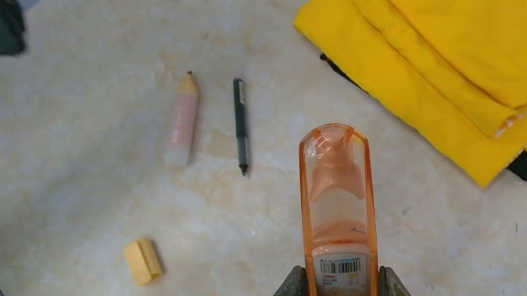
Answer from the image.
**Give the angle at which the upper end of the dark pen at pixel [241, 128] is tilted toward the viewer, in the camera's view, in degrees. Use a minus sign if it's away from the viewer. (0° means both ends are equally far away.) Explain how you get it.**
Ends: upper [237, 78]; lower [244, 174]
Axis, lower to upper (right, down, forward): x=-0.06, y=-0.88, z=0.47
Result: -31

